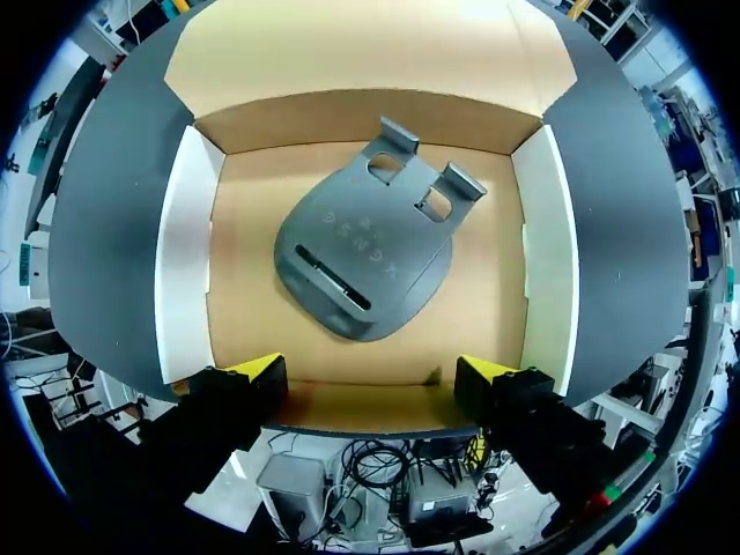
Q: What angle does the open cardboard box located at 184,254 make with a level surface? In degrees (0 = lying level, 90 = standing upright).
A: 2°.
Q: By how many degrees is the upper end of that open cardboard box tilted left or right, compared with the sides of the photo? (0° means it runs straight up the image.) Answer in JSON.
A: {"direction": "right", "degrees": 3}
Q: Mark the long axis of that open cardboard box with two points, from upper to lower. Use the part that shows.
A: 207,130 and 193,381
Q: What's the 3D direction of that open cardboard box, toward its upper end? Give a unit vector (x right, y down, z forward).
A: x=0.02, y=-1.00, z=-0.01
